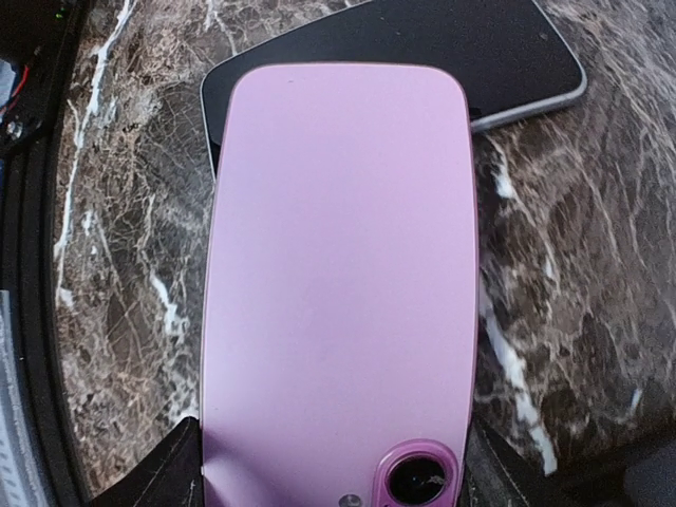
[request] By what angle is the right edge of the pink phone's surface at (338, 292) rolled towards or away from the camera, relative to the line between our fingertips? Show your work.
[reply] Normal (right, down, forward): x=-0.06, y=-0.17, z=-0.98
Line between the fingertips: x=1.00, y=-0.01, z=0.02
Result: towards the camera by 4 degrees
